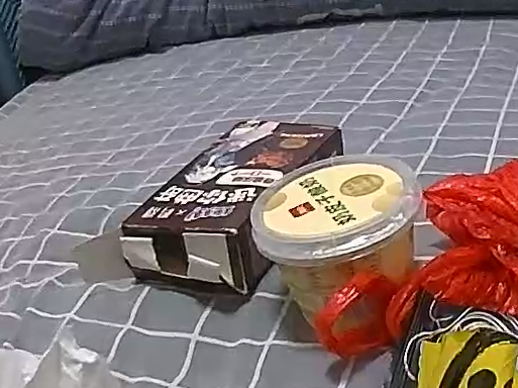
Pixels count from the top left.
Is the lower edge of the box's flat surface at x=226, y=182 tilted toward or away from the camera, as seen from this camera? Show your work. Normal (right, down, forward): (-0.21, -0.87, -0.45)
Result: toward the camera
